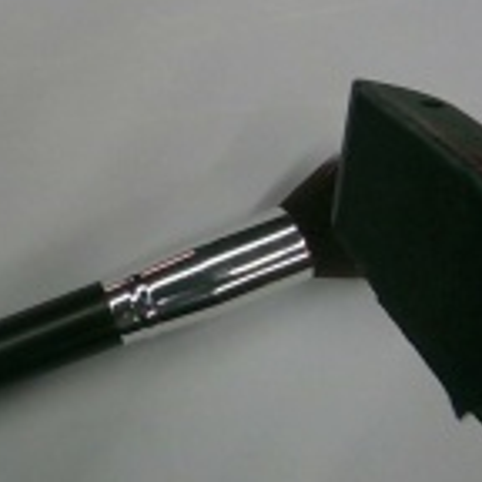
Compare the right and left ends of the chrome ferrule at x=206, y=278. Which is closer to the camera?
Left.
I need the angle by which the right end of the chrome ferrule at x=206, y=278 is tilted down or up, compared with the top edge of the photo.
23° up.
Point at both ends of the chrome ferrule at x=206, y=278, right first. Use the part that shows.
x=302, y=238 and x=112, y=318
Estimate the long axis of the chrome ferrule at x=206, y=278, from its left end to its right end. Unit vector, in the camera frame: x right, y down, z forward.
[0.89, -0.40, 0.23]
